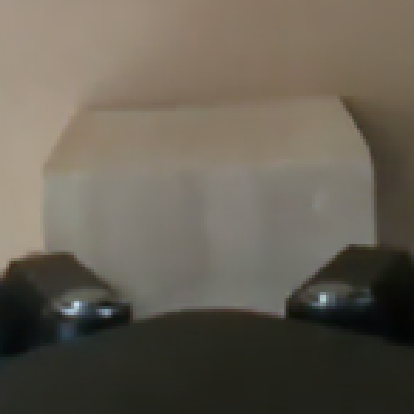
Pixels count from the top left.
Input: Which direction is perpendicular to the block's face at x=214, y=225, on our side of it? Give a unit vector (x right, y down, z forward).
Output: [-0.08, 0.16, -0.98]
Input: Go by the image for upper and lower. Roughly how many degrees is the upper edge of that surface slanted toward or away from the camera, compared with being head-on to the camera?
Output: toward the camera by 10 degrees
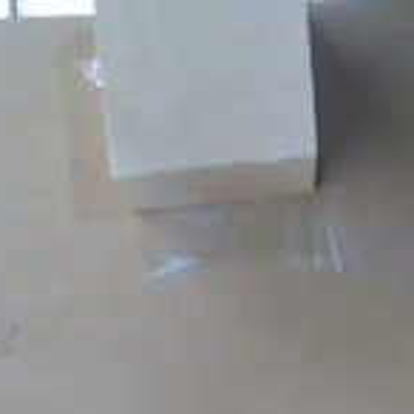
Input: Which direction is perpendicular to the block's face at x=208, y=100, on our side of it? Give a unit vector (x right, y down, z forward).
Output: [-0.04, -0.14, -0.99]
